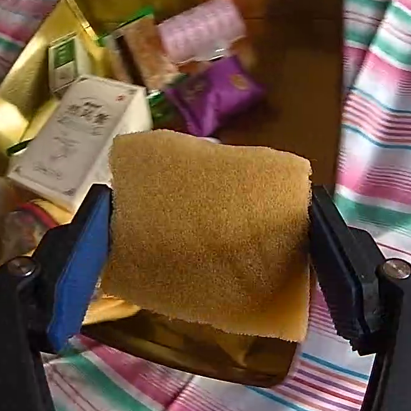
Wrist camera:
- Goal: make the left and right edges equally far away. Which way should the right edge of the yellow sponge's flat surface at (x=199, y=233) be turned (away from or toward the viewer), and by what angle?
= Turn it away from the viewer by 6°
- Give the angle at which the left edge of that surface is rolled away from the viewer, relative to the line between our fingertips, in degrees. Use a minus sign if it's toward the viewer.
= 6
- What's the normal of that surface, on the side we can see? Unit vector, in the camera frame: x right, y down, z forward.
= x=-0.10, y=-0.06, z=-0.99
